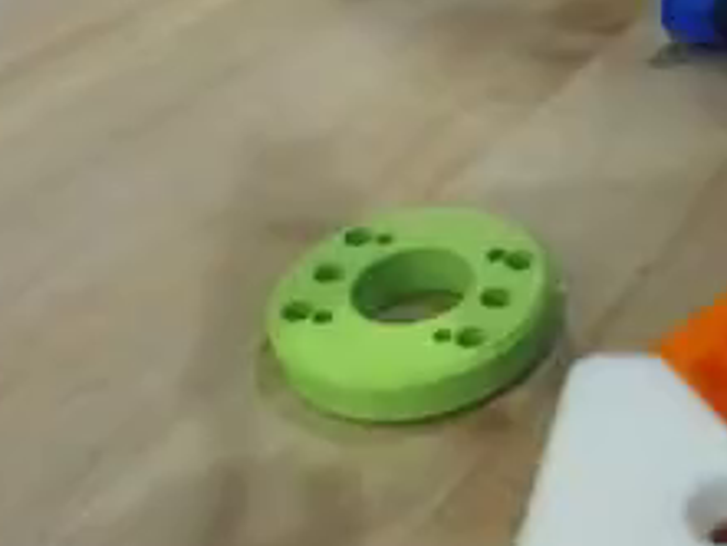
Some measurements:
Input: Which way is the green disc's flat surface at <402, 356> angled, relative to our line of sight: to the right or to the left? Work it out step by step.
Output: Normal (right, down, forward): (-0.21, -0.75, -0.62)
Result: Left
